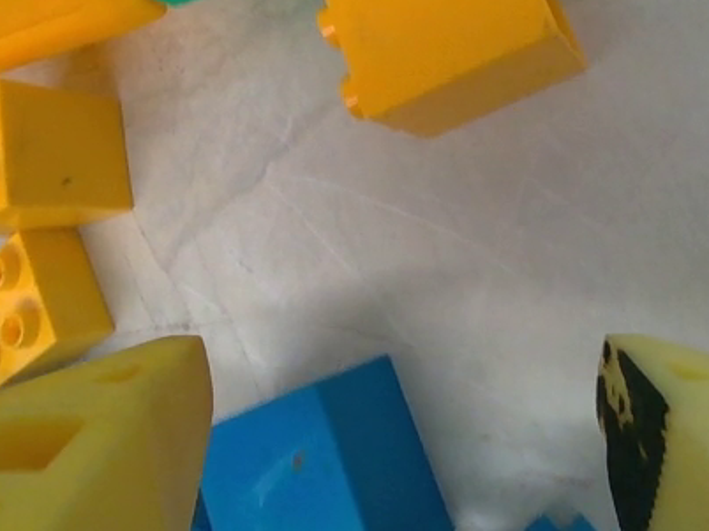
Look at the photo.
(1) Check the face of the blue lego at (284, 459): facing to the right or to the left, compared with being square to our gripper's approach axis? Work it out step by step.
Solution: Normal (right, down, forward): [-0.45, 0.02, -0.89]
Fingers: [0.05, -0.63, 0.78]
Result: left
